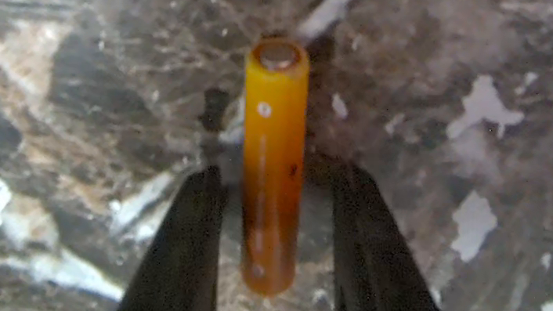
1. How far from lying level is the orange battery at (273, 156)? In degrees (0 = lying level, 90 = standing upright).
1°
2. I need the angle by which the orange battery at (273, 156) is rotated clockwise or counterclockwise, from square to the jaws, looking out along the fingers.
3° clockwise
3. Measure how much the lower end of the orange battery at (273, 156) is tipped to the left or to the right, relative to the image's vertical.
3° to the left
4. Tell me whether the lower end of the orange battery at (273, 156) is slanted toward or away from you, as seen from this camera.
away from me
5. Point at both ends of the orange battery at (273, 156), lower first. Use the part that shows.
(265, 295) and (280, 37)
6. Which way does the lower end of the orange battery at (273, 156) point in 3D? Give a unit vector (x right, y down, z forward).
[-0.05, 0.76, 0.65]
